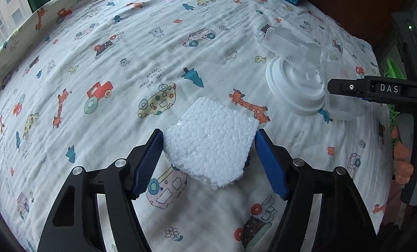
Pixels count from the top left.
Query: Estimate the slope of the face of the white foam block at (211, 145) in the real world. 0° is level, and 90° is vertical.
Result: 7°
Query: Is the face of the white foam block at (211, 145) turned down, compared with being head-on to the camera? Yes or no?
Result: no
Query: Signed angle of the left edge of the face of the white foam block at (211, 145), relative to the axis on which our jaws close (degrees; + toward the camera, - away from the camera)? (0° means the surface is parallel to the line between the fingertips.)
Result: 0
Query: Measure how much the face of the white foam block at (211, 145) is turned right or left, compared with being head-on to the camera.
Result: right by 2°
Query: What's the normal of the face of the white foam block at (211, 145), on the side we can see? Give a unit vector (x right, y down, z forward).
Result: [0.02, -0.43, -0.90]
